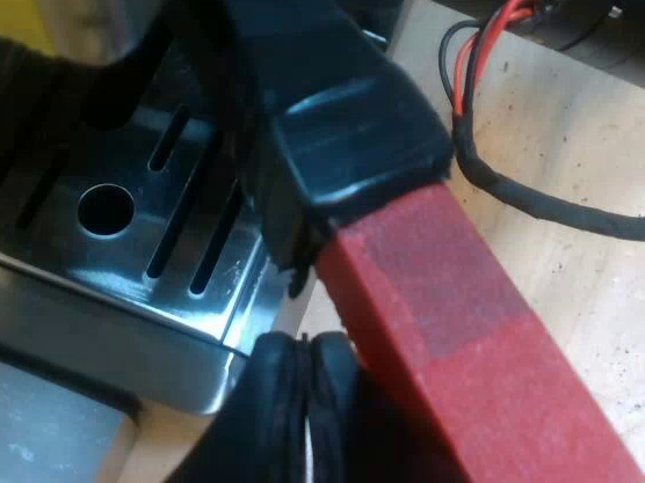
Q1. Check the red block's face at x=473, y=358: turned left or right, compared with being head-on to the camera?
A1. Right

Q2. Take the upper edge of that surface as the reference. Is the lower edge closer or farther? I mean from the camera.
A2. Closer

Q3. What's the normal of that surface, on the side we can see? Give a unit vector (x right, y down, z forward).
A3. x=0.12, y=-0.37, z=-0.92

